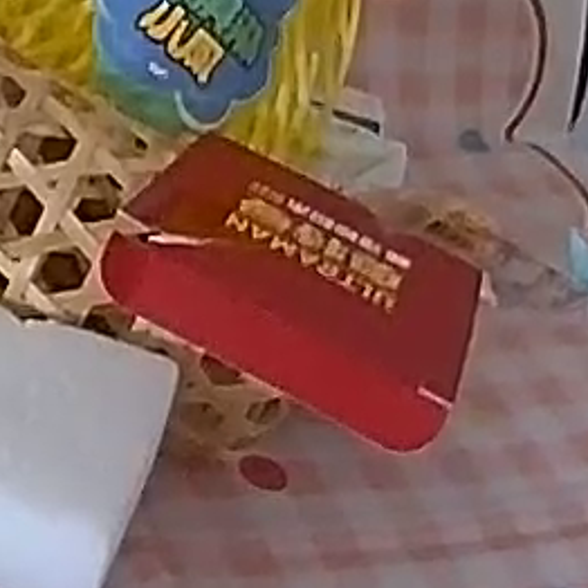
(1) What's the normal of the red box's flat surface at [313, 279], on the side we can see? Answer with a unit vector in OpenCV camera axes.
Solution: [0.39, -0.81, -0.44]
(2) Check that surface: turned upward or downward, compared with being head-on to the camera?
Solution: Upward.
